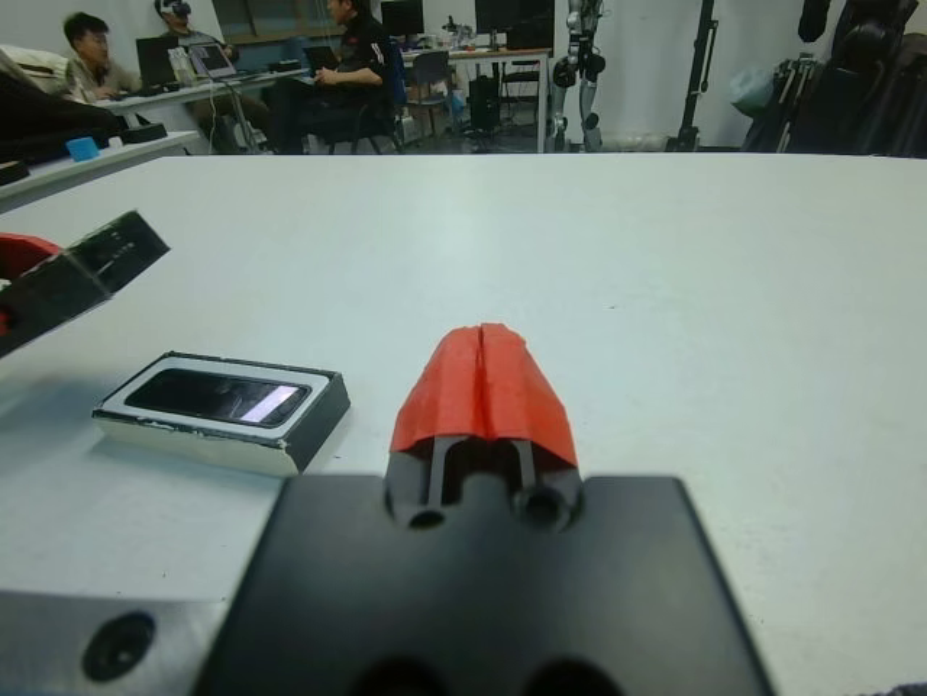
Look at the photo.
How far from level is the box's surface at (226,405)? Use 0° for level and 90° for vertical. 1°
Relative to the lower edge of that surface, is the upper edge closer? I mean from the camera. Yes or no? no
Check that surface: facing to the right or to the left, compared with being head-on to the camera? left
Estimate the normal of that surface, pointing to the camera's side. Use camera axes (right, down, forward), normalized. (-0.08, -0.82, -0.56)
